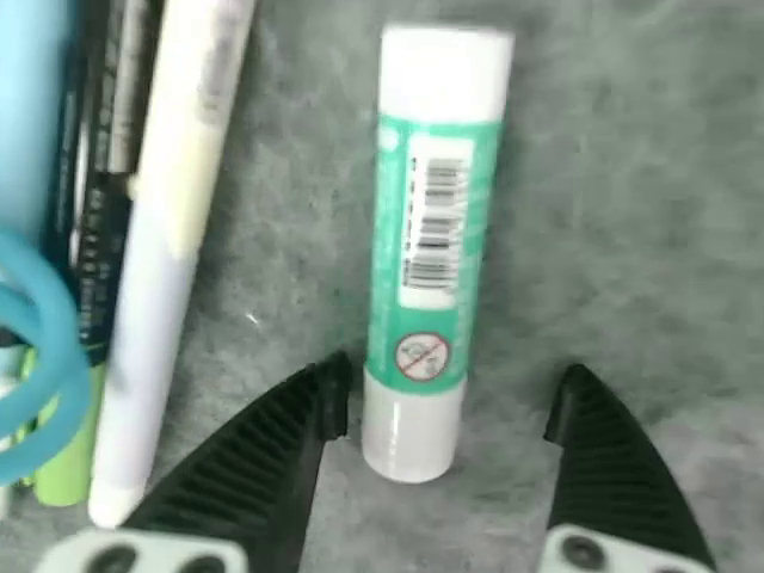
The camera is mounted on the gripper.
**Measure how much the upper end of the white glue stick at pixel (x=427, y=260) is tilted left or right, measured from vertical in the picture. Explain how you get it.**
Ends: upper (x=452, y=26); lower (x=403, y=482)
Result: right by 6°

